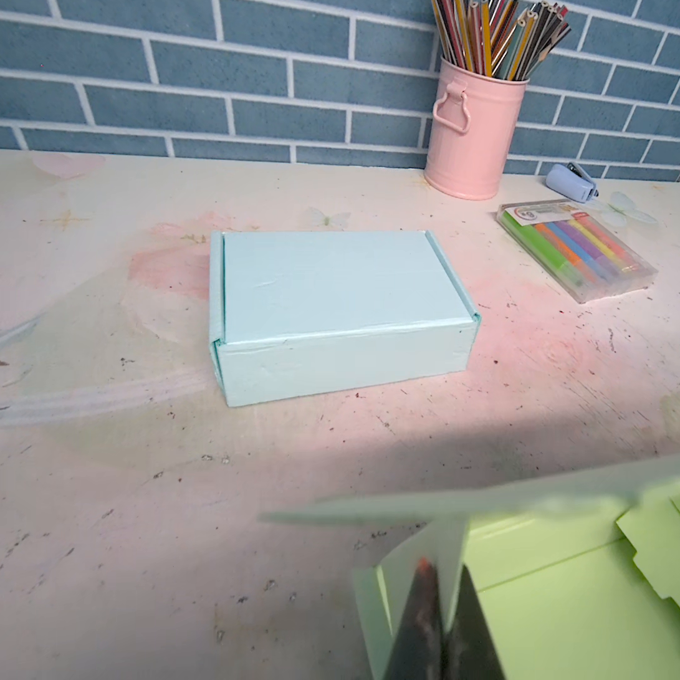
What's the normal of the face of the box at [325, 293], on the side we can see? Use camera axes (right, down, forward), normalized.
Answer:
x=0.03, y=-0.73, z=-0.69
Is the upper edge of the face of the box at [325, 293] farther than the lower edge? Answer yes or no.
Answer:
Yes
